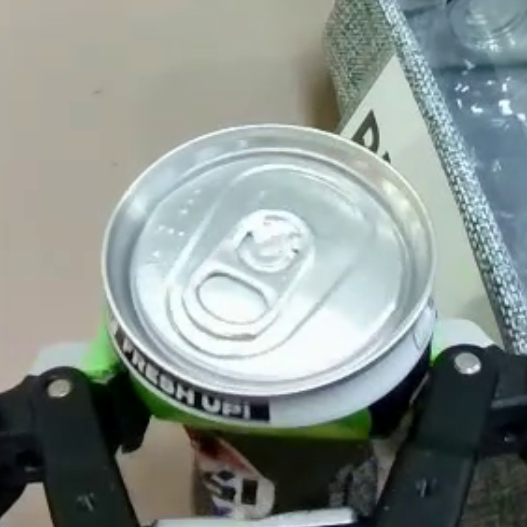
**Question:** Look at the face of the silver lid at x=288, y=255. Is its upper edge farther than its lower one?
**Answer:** Yes.

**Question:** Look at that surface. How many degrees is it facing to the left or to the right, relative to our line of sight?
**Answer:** 0°.

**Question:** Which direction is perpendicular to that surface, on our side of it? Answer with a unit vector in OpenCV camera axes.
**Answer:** [-0.03, -0.47, -0.88]

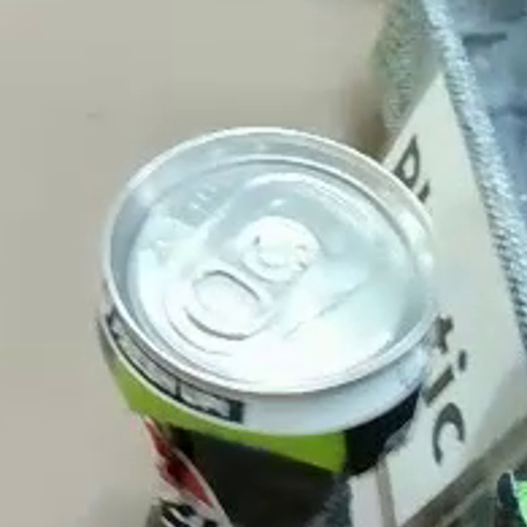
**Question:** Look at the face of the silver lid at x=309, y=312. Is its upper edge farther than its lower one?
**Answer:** Yes.

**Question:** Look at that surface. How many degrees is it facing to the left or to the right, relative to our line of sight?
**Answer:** 7° right.

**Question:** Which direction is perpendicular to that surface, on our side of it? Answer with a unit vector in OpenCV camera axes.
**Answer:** [0.07, -0.57, -0.82]

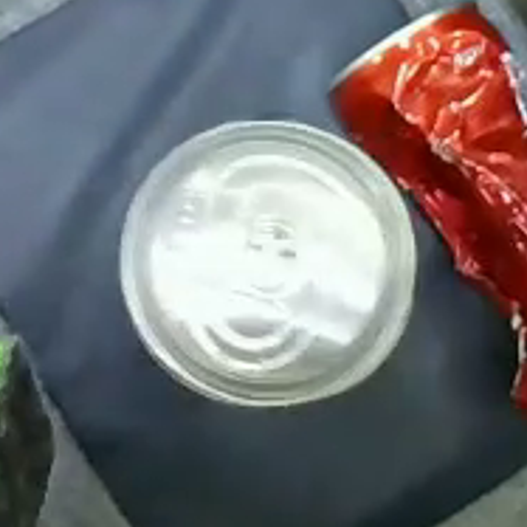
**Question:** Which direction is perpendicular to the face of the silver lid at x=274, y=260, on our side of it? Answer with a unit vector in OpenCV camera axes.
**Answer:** [0.01, 0.02, -1.00]

